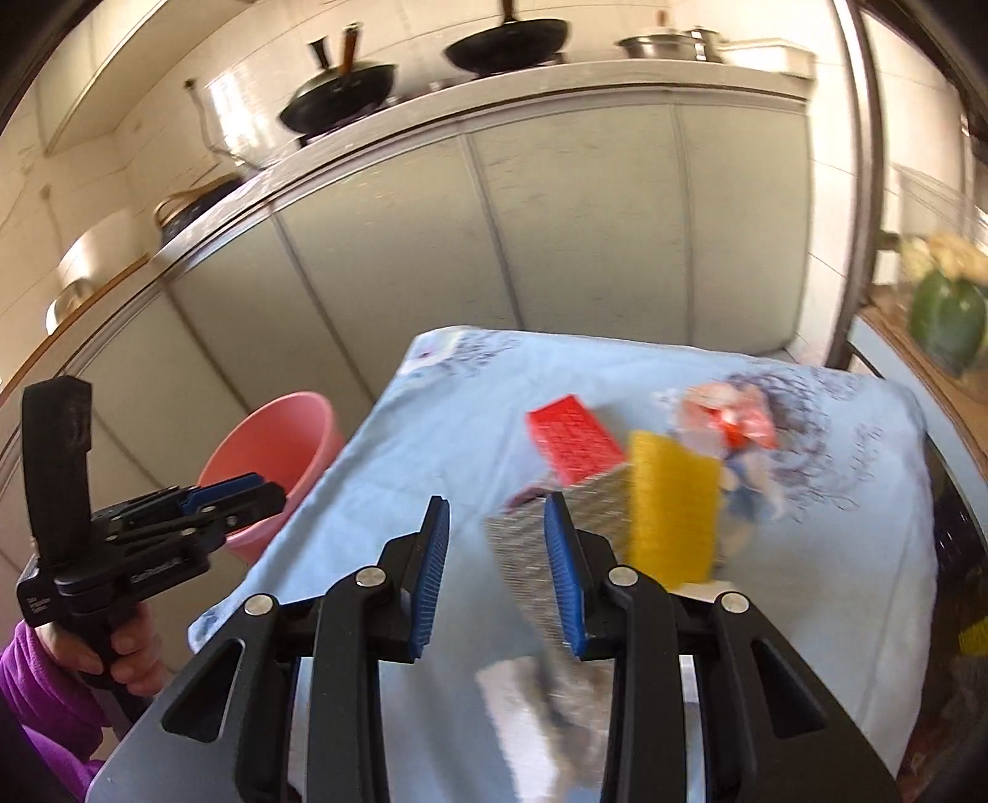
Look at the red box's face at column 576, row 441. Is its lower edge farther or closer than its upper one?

Closer

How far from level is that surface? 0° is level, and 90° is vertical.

2°

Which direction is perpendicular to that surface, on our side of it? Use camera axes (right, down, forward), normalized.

x=-0.28, y=-0.69, z=-0.67

